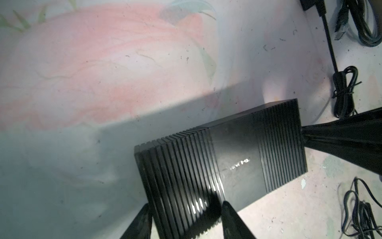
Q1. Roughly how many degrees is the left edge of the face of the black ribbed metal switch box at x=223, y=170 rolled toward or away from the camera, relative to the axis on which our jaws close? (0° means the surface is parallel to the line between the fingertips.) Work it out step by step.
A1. Normal (right, down, forward): [0.34, -0.09, -0.93]
Line between the fingertips: [1.00, 0.00, 0.05]
Result: toward the camera by 17 deg

